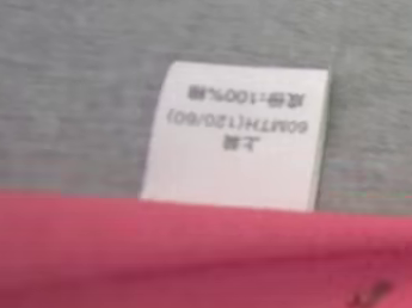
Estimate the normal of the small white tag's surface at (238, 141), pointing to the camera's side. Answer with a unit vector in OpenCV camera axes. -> [-0.37, -0.37, -0.85]
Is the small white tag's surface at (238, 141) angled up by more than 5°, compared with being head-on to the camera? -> Yes.
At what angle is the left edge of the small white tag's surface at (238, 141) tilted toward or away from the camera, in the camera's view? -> Away by 21°.
